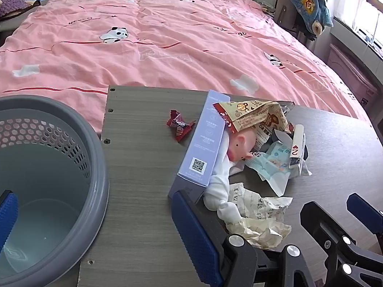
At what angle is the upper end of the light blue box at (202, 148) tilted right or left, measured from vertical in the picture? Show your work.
Ends: upper (216, 91); lower (184, 203)
Result: Right by 16 deg
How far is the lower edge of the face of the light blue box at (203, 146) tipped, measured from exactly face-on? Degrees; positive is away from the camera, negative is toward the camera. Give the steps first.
Normal (right, down, forward): [0.28, -0.63, -0.73]
Result: -40
